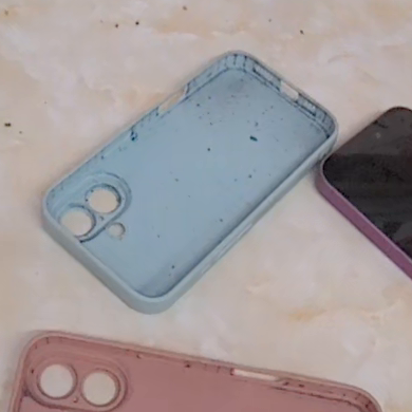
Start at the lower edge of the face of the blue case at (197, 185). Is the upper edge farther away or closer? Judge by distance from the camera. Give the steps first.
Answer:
Normal (right, down, forward): (0.16, -0.65, -0.74)
Result: Farther away.
